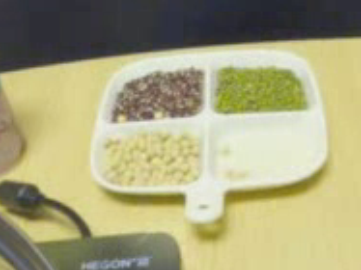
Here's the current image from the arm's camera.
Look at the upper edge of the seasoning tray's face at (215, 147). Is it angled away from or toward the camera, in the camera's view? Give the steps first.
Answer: Normal (right, down, forward): (-0.19, -0.75, -0.63)
Result: away from the camera
